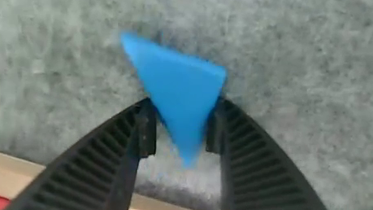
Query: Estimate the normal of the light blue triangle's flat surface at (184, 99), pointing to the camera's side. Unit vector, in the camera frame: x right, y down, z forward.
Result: (-0.03, 0.52, -0.86)
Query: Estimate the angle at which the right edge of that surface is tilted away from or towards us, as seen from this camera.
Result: towards us by 2°
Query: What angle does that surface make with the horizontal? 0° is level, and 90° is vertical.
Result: 12°
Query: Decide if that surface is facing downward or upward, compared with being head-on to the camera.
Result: downward
